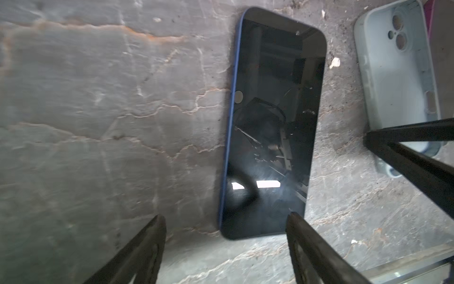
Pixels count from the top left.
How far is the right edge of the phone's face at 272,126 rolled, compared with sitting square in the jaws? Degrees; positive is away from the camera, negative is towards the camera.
17

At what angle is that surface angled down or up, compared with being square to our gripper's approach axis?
22 deg up

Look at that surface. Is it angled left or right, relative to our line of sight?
right

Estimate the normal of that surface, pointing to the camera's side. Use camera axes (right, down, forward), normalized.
(0.30, 0.11, -0.95)

